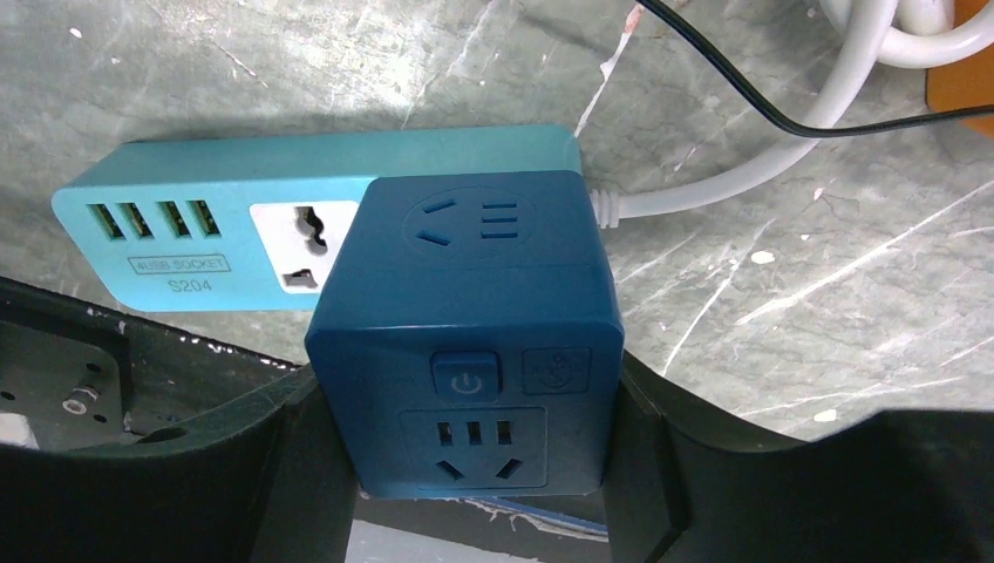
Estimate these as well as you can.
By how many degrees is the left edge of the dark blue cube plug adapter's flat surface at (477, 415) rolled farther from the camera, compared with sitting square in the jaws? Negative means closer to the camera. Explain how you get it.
Normal (right, down, forward): x=0.00, y=0.58, z=-0.81
Line between the fingertips: x=1.00, y=0.00, z=-0.02
Result: -1
